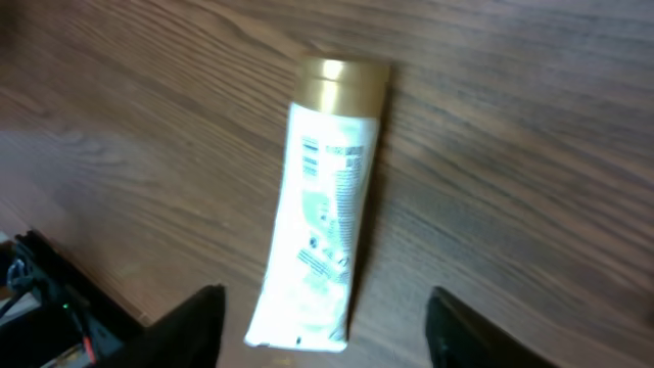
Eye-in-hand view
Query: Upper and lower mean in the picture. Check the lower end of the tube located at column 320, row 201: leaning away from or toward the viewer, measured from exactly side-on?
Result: away
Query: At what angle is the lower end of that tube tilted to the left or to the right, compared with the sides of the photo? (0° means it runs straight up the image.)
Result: 10 degrees left
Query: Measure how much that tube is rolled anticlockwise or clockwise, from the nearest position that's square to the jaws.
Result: 9 degrees clockwise
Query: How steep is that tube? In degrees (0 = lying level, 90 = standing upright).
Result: 0 degrees
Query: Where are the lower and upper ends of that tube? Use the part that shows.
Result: column 294, row 352 and column 345, row 57
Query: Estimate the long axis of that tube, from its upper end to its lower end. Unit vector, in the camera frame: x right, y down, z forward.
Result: (-0.16, 0.91, 0.37)
